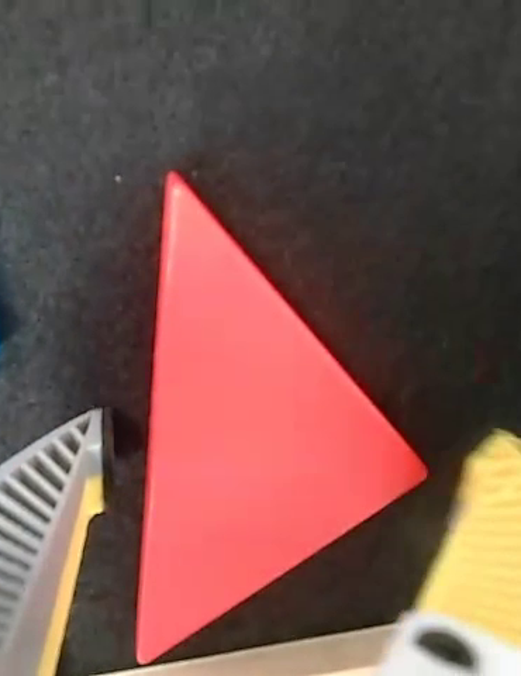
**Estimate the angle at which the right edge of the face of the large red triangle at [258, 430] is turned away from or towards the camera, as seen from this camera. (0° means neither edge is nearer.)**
away from the camera by 7 degrees

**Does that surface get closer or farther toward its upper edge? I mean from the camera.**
closer

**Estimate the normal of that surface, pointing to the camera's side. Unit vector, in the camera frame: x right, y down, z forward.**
[0.13, 0.17, -0.98]

